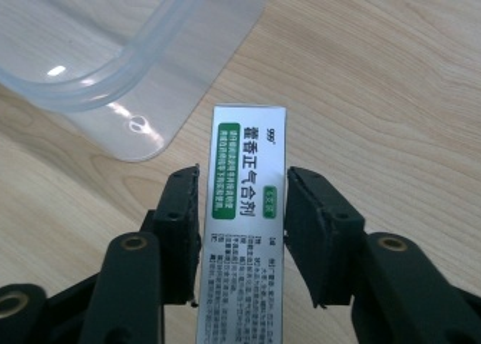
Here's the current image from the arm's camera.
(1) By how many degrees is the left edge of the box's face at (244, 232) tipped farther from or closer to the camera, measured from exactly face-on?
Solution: 3° closer.
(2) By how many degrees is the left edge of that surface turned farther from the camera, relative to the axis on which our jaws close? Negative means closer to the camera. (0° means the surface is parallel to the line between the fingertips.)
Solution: 2
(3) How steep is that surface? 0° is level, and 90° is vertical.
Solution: 1°.
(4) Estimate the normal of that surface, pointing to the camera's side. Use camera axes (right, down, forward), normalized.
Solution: x=0.04, y=-0.24, z=-0.97
